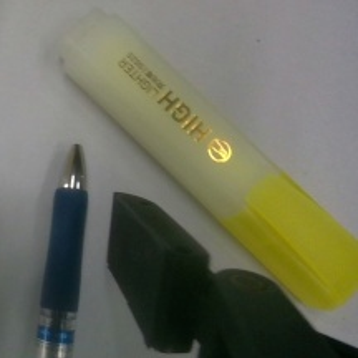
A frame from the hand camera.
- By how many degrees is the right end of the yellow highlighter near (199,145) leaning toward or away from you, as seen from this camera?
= 0 degrees
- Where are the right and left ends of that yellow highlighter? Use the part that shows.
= (357,296) and (74,25)
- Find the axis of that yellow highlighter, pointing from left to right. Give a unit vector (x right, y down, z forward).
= x=0.67, y=0.74, z=0.04
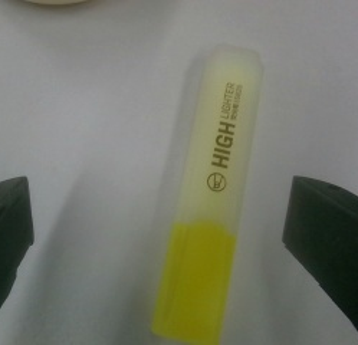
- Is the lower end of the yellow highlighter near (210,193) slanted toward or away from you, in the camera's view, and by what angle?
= Toward me by 16 degrees
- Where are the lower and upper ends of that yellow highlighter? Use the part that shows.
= (184,342) and (234,47)
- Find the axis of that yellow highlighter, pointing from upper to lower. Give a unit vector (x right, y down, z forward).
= x=-0.18, y=0.94, z=-0.27
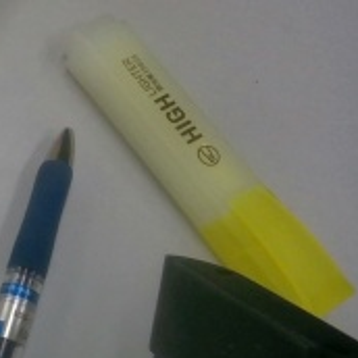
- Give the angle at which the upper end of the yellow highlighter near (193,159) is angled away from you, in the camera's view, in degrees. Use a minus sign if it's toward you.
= 13
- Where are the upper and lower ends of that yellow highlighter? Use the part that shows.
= (79,26) and (324,312)
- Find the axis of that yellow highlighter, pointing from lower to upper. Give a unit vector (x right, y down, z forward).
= x=-0.58, y=-0.79, z=0.19
